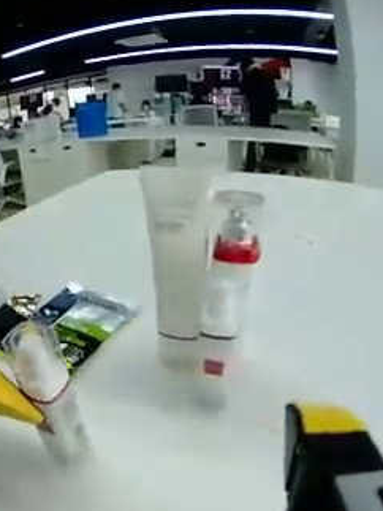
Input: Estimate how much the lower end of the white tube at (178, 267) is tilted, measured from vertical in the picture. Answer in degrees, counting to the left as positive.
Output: -1
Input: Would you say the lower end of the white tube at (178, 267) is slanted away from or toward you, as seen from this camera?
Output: Away from me
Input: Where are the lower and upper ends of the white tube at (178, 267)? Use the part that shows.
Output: (177, 369) and (174, 165)
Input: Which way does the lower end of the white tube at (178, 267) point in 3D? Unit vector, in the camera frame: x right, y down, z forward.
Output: x=0.00, y=0.93, z=0.36
